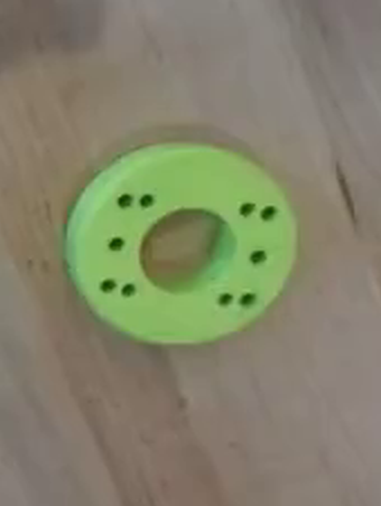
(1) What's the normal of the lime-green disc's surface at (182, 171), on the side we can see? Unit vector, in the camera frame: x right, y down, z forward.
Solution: [0.38, 0.28, -0.88]
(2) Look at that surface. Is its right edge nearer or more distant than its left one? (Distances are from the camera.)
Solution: More distant.
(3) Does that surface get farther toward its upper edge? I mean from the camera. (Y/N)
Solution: N
